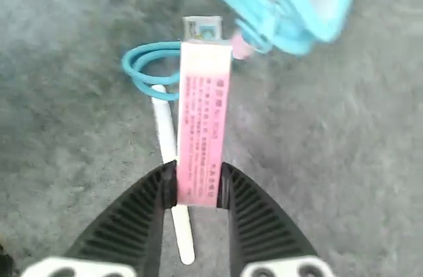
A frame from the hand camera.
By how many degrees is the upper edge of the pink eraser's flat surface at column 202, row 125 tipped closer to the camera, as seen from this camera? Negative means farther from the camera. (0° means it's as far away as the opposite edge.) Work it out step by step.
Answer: Normal (right, down, forward): (-0.01, 0.36, -0.93)
Result: 18
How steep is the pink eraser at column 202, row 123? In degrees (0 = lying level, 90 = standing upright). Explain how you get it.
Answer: Ends: lower column 196, row 205; upper column 207, row 41
Axis, upper to lower (right, down, forward): (-0.07, 0.93, 0.36)
Up: (0.11, 0.08, -0.99)
Result: 17°.
